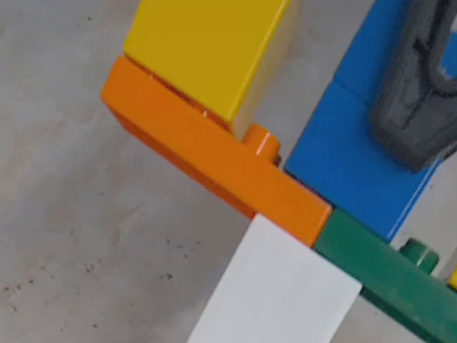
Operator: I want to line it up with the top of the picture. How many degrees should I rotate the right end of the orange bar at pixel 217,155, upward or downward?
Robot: turn it 35 deg upward
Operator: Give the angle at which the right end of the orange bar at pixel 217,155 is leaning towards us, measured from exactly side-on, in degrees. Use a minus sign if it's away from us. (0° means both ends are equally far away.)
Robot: 6
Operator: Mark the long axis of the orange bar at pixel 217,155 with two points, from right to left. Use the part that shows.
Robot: 323,228 and 107,79
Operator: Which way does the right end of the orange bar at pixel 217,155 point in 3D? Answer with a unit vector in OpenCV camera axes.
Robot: [0.85, 0.51, -0.09]
